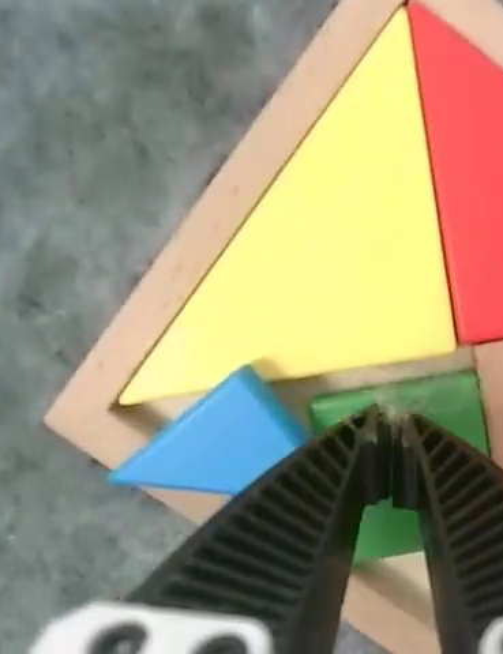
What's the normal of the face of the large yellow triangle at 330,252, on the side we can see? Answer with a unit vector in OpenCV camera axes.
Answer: (-0.26, 0.07, -0.96)
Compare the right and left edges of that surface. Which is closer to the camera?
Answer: right
